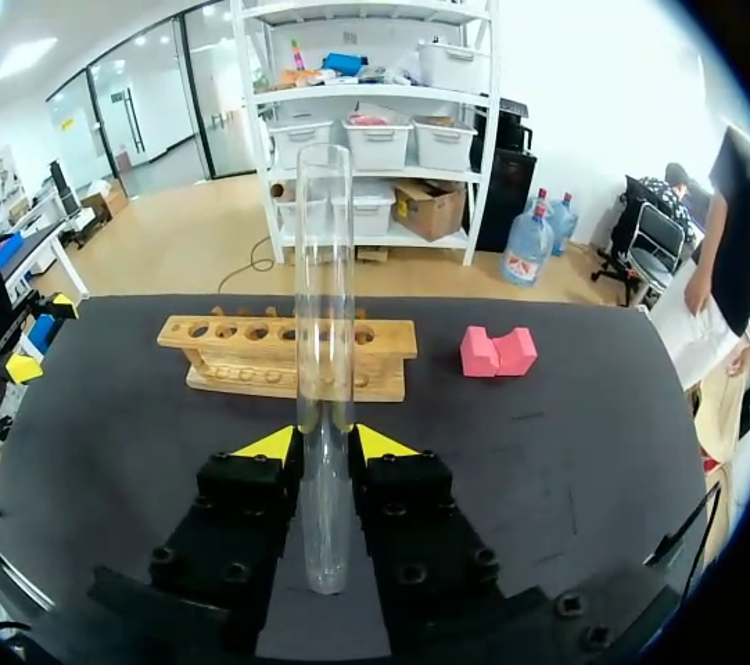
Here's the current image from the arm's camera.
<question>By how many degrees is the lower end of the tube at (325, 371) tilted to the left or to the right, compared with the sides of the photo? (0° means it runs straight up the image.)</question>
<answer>0°.</answer>
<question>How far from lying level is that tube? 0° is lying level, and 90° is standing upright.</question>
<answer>32°.</answer>
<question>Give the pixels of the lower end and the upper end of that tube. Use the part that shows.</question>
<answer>(328, 593) and (325, 144)</answer>
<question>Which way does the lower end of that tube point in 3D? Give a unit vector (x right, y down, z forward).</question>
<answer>(0.03, 0.99, -0.14)</answer>
